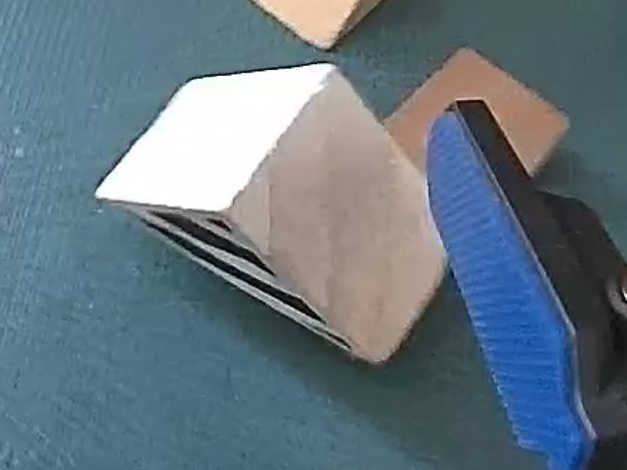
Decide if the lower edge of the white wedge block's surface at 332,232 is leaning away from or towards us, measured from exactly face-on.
away from us
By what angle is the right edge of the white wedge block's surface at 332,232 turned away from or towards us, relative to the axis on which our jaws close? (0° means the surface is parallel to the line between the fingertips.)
away from us by 34 deg
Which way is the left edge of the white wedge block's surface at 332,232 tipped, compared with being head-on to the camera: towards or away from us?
towards us
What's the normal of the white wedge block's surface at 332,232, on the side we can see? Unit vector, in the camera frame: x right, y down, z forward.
[0.65, 0.28, -0.71]
